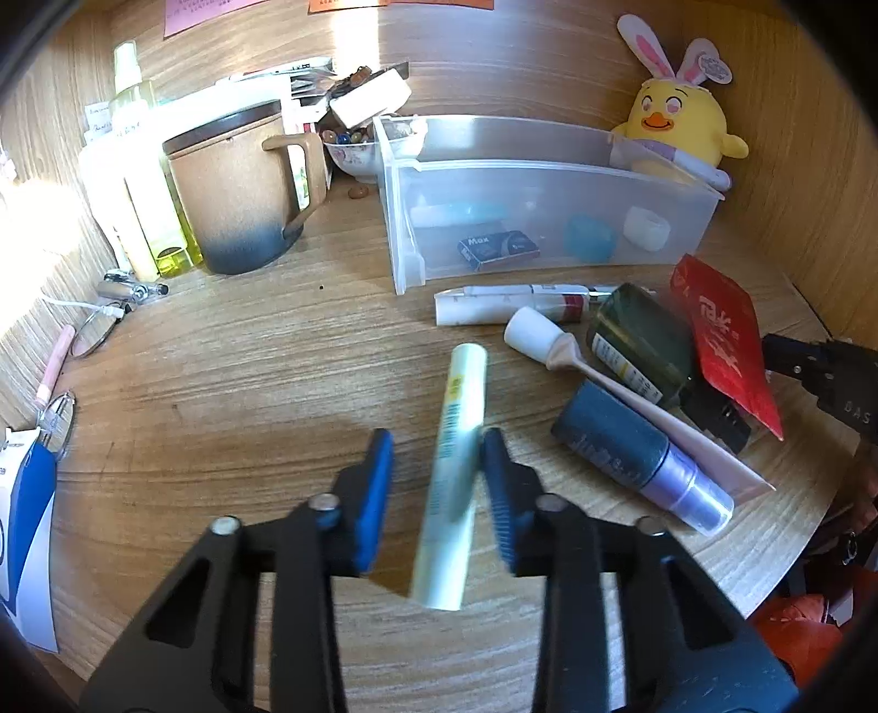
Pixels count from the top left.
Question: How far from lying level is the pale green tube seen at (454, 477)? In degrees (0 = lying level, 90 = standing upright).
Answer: 0°.

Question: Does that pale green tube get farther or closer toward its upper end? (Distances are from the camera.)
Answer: Farther.

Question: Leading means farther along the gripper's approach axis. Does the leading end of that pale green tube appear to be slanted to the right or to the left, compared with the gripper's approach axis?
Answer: To the right.

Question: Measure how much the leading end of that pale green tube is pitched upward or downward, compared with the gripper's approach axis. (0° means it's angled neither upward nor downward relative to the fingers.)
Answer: 34° upward.

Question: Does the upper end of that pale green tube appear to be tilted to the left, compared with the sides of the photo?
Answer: No.

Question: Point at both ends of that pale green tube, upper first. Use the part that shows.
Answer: (473, 343) and (431, 609)

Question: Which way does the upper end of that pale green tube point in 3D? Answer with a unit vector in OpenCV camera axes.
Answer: [0.16, -0.75, 0.64]

